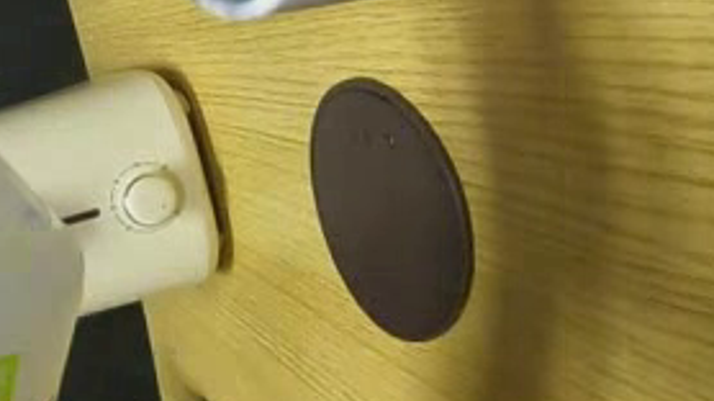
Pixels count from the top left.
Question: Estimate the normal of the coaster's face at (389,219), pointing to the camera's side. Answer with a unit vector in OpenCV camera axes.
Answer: [-0.84, 0.26, -0.47]

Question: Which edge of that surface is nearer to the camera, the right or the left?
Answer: right

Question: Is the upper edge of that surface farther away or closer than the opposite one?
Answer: closer

